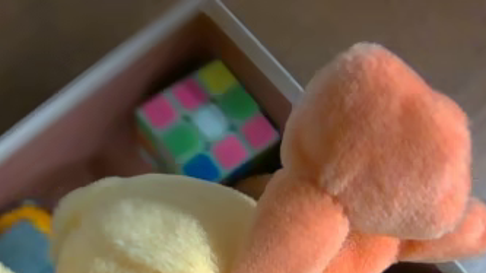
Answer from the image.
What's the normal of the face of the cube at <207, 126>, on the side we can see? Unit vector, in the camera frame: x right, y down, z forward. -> [0.17, -0.38, -0.91]
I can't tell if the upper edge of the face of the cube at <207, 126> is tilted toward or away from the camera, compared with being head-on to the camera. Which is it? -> away
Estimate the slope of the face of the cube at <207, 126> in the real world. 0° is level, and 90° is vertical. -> 0°
